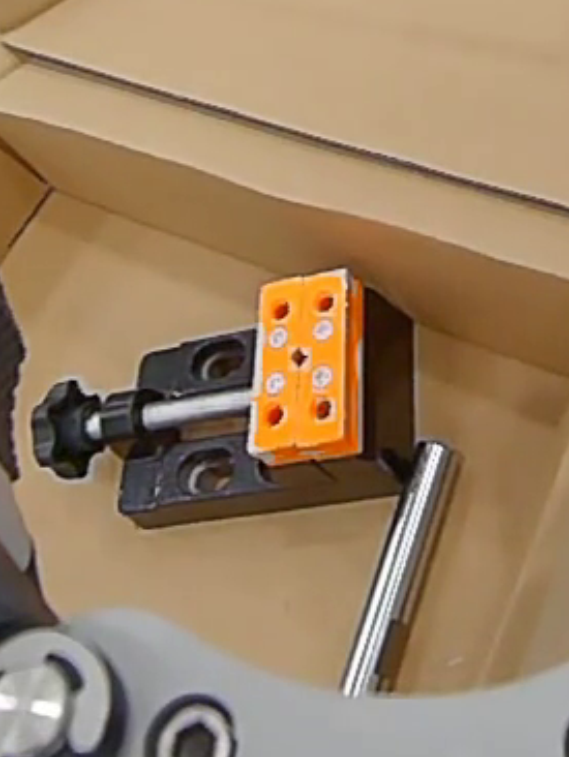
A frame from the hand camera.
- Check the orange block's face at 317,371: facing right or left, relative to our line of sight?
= left
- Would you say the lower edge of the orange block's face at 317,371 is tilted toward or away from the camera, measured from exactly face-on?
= toward the camera
